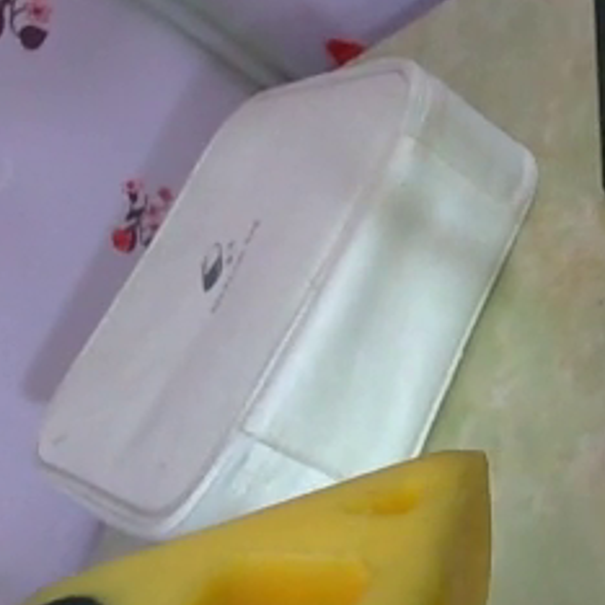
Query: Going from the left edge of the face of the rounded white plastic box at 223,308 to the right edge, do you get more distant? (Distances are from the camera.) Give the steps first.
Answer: Normal (right, down, forward): x=-0.76, y=-0.48, z=-0.45
Result: Nope.
